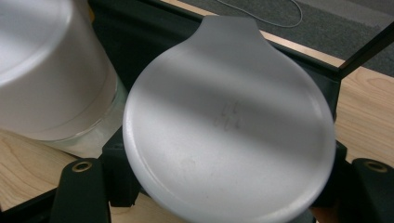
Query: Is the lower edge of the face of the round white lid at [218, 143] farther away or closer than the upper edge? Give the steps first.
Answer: Normal (right, down, forward): [0.01, -0.38, -0.92]
Result: closer
